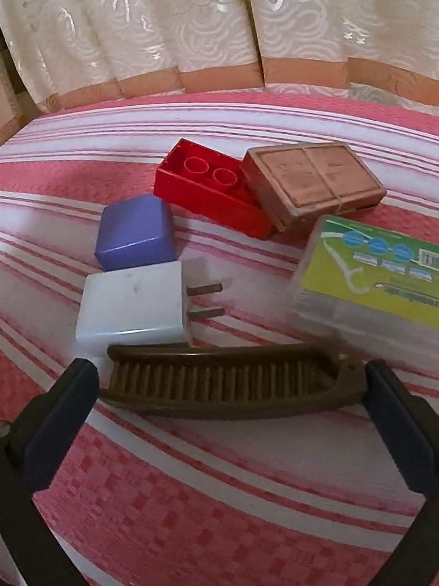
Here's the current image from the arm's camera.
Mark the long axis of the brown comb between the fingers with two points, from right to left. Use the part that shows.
x=365, y=375 and x=101, y=377
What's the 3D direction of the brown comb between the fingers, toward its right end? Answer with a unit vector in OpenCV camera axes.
[0.99, -0.04, -0.13]
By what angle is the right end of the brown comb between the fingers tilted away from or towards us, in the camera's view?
6 degrees towards us
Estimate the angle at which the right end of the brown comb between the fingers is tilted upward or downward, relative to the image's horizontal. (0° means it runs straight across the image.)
1 degree upward
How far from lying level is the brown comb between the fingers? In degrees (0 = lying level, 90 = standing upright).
2 degrees
